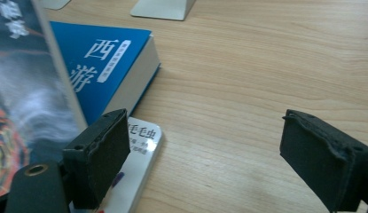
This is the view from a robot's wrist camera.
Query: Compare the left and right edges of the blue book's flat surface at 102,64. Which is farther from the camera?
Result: Left.
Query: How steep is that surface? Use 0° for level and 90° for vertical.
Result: 1 degree.
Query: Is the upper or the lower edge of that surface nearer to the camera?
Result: Lower.
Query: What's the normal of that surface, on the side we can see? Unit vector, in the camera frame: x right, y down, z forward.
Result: [-0.17, -0.52, -0.84]
